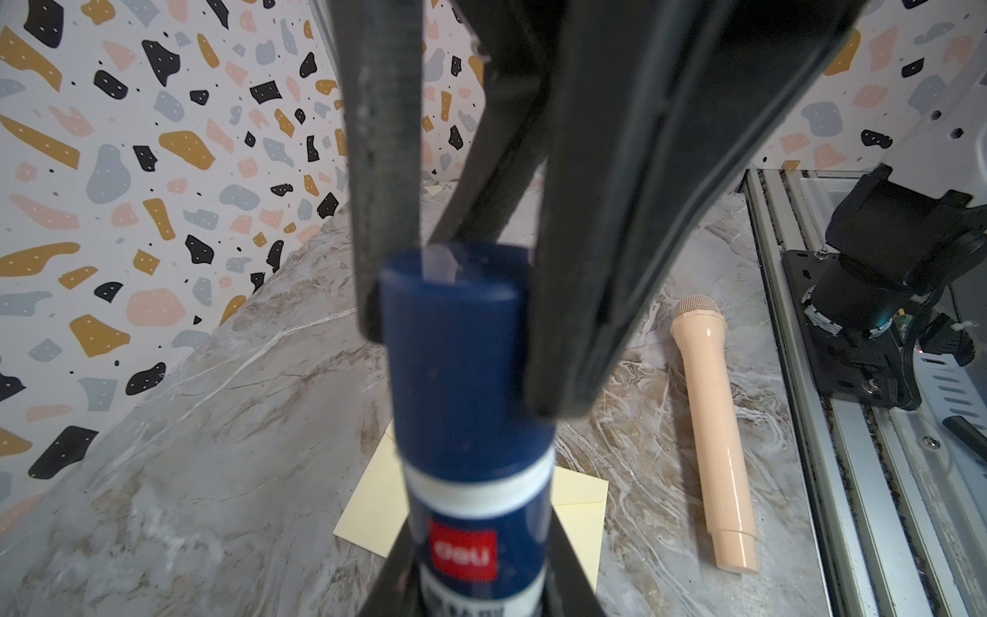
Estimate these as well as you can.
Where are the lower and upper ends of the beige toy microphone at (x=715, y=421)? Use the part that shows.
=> (x=736, y=572) and (x=696, y=294)
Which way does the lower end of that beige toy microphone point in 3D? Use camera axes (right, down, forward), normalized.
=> (-0.22, 0.76, -0.61)
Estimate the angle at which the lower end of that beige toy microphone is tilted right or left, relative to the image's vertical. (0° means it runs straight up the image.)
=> 8 degrees right
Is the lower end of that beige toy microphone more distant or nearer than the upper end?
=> nearer
